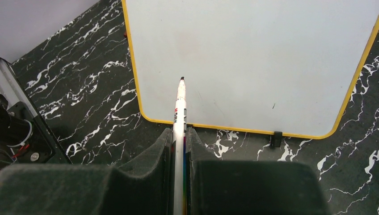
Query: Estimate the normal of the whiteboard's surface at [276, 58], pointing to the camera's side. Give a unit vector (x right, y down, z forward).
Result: (-0.23, 0.46, -0.86)
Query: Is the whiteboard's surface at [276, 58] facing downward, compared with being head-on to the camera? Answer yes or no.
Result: yes
